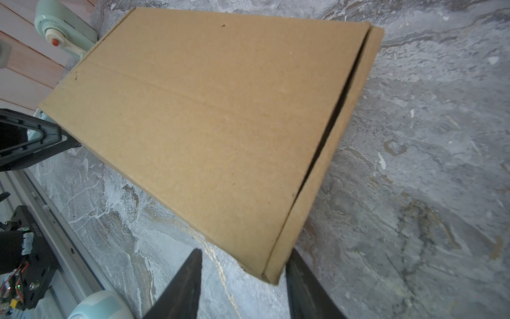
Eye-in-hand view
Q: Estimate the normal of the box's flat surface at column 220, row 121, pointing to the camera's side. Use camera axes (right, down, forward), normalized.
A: [-0.19, -0.38, -0.90]
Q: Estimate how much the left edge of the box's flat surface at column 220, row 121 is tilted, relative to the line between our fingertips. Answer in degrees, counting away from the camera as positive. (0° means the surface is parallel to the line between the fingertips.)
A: 15
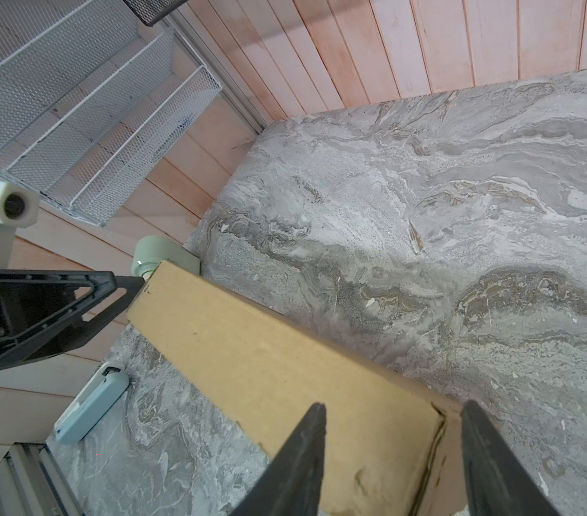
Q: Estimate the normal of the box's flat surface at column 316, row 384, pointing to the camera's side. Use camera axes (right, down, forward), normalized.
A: [-0.61, -0.50, -0.62]
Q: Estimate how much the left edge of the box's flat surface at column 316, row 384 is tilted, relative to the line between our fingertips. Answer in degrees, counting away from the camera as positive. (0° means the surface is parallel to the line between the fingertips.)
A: 23
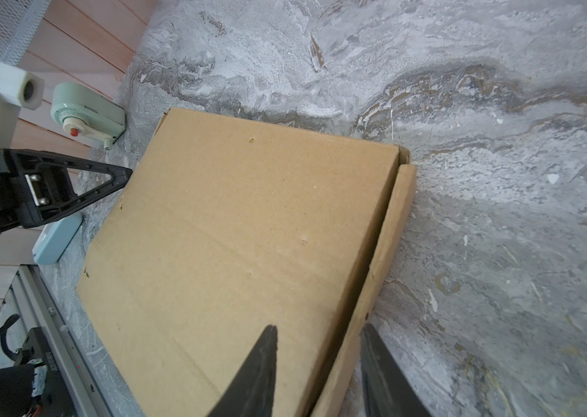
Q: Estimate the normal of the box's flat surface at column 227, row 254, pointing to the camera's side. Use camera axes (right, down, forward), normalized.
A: [-0.49, -0.32, -0.81]
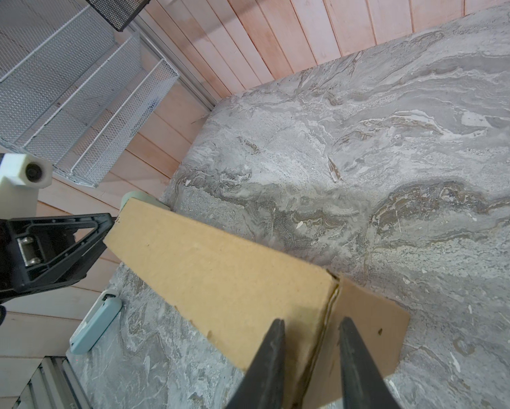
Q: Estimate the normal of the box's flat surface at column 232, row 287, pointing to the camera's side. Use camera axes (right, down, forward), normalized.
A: [-0.68, -0.42, -0.60]
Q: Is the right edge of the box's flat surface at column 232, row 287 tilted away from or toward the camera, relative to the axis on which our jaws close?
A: Toward
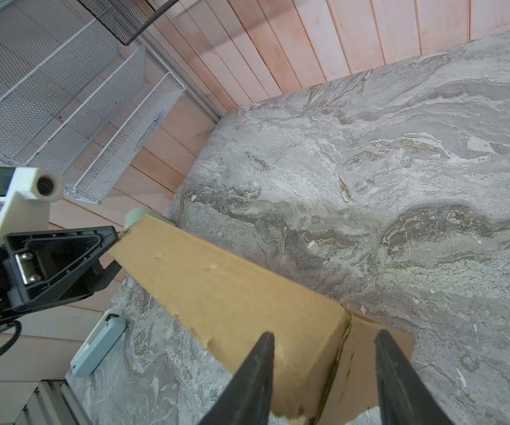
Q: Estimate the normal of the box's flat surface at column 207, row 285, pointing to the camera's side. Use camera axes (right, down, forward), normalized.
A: [-0.45, -0.75, -0.48]
